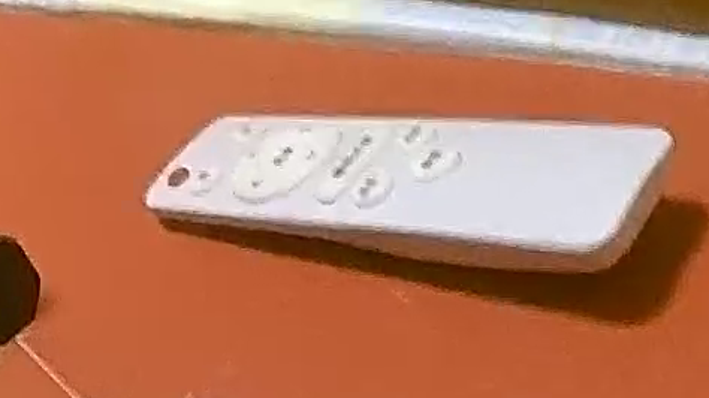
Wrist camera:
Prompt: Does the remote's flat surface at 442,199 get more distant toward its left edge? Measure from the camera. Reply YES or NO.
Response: YES

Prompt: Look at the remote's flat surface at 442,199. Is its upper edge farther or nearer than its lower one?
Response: farther

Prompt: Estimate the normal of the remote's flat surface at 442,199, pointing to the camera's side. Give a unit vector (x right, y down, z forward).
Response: x=-0.40, y=-0.75, z=-0.53

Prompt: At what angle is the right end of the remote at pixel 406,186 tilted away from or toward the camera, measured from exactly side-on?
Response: 42 degrees toward

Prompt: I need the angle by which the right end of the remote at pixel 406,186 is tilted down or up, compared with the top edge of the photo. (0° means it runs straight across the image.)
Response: 5 degrees down

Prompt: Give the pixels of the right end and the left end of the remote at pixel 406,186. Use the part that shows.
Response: 668,211 and 147,163

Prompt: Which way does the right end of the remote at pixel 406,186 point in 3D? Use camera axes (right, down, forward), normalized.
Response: x=0.74, y=0.08, z=-0.67

